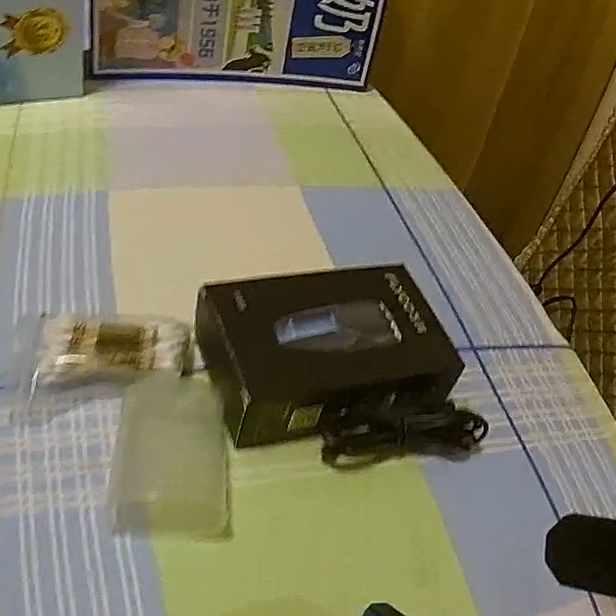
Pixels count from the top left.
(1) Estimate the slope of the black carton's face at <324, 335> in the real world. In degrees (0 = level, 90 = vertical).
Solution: 3°
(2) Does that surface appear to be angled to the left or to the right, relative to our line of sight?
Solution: to the right
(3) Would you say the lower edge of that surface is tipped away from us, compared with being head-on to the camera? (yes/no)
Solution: no
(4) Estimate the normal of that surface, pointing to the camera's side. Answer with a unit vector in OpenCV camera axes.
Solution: (0.24, -0.67, -0.70)
